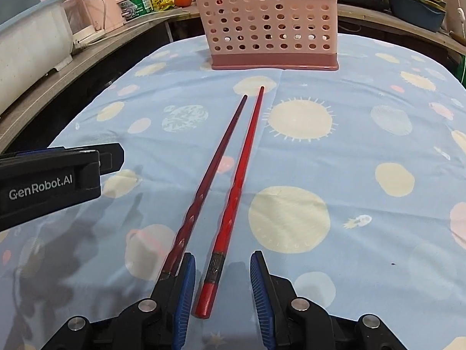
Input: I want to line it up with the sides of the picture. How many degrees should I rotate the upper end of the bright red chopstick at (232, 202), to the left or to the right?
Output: Turn it 15 degrees left
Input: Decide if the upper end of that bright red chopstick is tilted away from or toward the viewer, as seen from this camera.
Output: Away
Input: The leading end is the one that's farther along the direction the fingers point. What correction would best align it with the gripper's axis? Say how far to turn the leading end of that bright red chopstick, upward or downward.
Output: Turn it 41 degrees down
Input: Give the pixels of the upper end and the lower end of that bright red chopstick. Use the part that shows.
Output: (262, 86) and (201, 318)
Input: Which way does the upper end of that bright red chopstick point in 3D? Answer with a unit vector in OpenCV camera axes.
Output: x=0.21, y=-0.74, z=0.64
